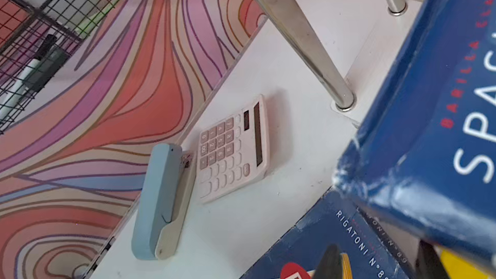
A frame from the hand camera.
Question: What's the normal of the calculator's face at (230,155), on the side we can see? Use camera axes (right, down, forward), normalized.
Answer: x=-0.67, y=-0.30, z=-0.68

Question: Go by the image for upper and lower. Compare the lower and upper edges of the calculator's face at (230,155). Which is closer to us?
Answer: The lower edge.

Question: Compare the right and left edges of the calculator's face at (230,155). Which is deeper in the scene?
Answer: The left edge.

